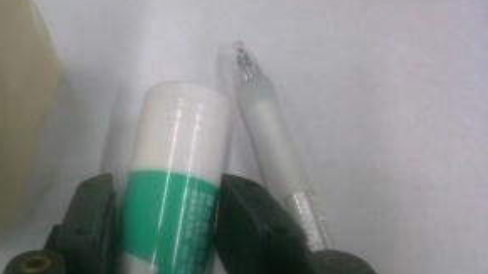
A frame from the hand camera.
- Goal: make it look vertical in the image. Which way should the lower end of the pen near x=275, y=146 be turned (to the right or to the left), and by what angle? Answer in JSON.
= {"turn": "left", "degrees": 22}
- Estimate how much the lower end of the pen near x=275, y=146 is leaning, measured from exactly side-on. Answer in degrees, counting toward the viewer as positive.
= 17
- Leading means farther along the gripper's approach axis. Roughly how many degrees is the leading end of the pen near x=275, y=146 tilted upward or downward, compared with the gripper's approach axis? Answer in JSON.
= {"direction": "up", "degrees": 55}
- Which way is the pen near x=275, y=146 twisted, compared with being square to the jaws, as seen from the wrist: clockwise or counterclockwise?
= CCW
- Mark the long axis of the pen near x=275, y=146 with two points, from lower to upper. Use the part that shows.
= x=318, y=251 and x=233, y=44
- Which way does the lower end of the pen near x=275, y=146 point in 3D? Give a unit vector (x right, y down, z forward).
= [0.34, 0.88, -0.32]
